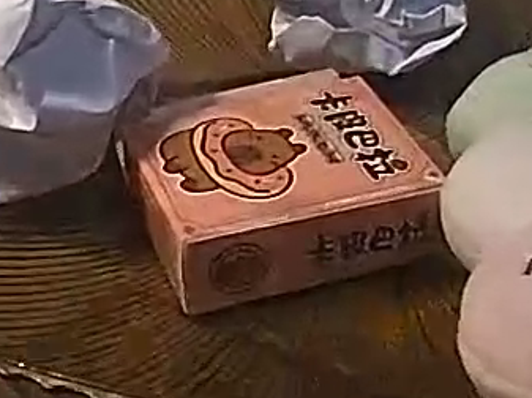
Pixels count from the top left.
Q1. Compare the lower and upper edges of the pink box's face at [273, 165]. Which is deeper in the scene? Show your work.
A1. Normal (right, down, forward): x=-0.01, y=-0.78, z=-0.62
Result: The upper edge.

